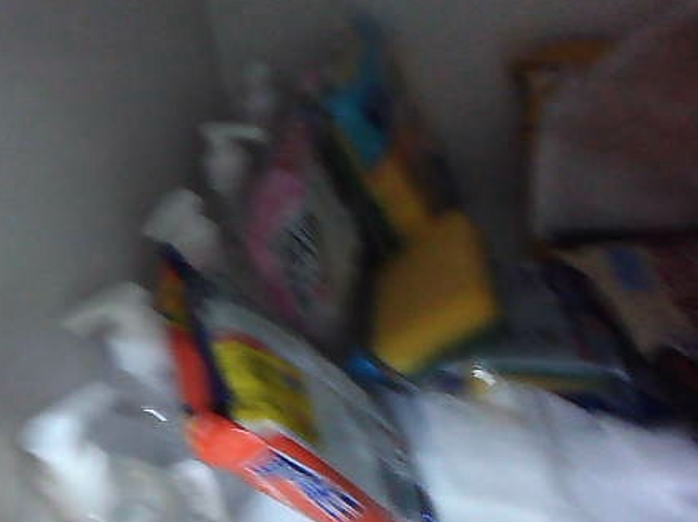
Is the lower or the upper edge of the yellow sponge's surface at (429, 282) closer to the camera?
Lower.
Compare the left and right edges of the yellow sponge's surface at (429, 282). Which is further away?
Left.
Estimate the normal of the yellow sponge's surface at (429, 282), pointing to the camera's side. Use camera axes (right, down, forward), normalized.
(-0.59, -0.71, -0.39)
